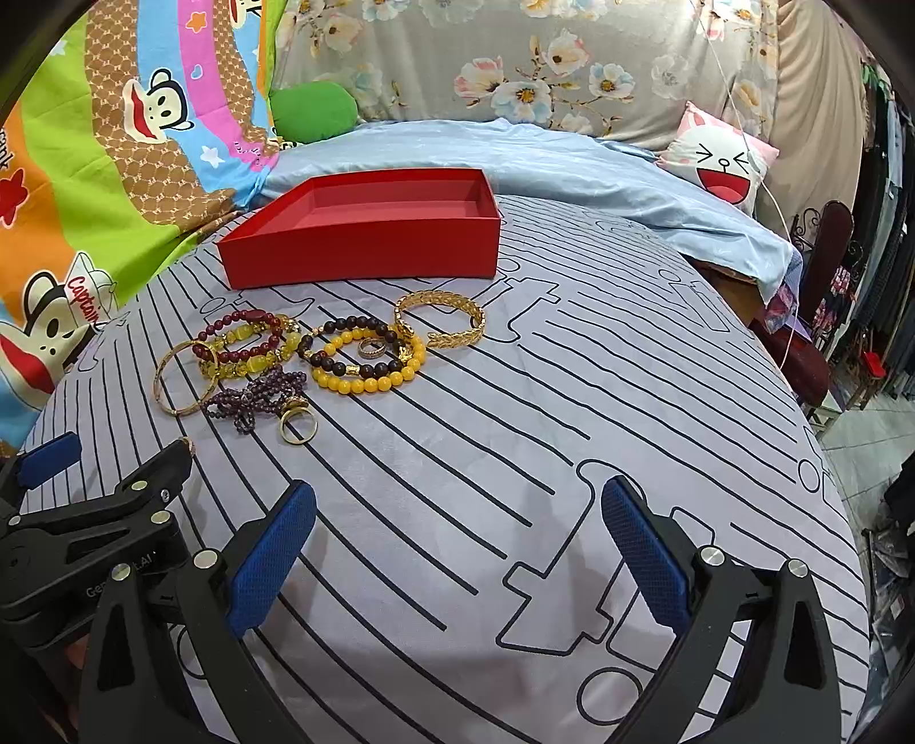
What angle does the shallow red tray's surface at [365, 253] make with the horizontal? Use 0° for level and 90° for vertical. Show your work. Normal (right, down, forward): (0.00, 0.70, -0.71)
Up: (0.02, -0.73, -0.69)
Result: 89 degrees
